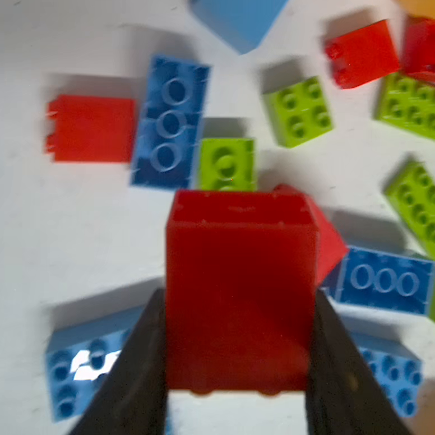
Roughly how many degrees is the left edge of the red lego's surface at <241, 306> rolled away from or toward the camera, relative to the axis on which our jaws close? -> 0 degrees
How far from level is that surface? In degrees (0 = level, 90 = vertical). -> 17 degrees
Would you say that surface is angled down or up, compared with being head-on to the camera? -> down
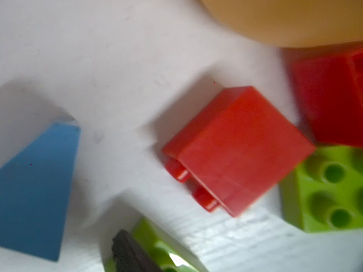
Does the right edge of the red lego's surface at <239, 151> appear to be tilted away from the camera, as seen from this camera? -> yes
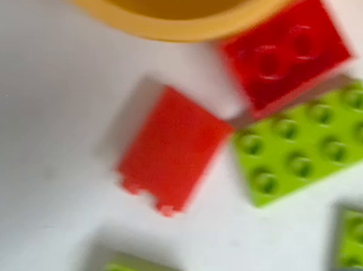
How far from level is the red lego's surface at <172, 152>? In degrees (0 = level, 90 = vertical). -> 1 degree
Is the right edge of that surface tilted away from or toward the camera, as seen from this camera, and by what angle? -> 5 degrees toward
